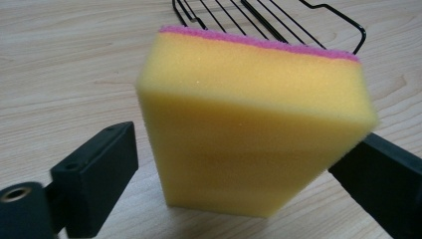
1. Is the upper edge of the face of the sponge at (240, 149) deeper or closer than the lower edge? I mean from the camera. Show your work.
Normal (right, down, forward): [-0.10, 0.78, -0.62]
Result: closer
